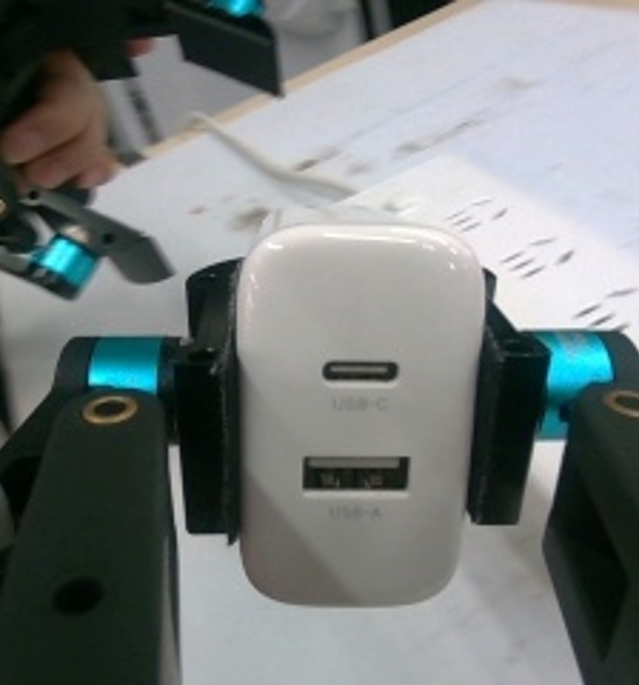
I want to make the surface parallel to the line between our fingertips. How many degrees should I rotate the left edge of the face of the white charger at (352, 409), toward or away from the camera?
turn it 2 degrees toward the camera
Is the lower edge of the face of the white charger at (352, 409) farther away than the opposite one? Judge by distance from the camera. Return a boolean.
true
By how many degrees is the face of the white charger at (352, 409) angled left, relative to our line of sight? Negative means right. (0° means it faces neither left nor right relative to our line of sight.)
-4
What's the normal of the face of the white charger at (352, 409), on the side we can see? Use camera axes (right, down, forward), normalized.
[0.02, 0.21, -0.98]
